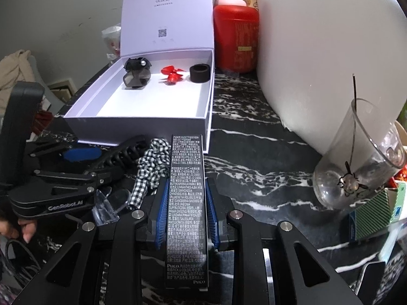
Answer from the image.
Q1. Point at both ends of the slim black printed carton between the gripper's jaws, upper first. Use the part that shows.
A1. column 187, row 135 and column 184, row 289

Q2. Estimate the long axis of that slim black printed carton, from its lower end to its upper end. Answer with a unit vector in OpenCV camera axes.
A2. x=-0.05, y=-0.82, z=0.57

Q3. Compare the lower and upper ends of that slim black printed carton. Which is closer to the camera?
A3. The lower end.

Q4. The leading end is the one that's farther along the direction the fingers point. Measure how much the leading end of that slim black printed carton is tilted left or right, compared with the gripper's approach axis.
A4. Right by 1 degree.

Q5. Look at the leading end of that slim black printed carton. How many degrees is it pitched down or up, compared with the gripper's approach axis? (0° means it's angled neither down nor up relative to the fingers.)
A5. Up by 35 degrees.

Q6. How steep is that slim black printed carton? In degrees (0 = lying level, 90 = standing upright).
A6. 1 degree.

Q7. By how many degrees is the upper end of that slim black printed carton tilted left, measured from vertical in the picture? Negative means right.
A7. -1

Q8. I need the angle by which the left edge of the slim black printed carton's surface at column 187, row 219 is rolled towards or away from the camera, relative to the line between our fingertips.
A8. 0 degrees.

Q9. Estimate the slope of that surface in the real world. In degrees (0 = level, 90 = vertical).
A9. 6 degrees.

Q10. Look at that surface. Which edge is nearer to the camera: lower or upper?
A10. The lower edge.

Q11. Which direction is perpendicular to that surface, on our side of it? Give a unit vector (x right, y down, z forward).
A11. x=0.08, y=-0.57, z=-0.82

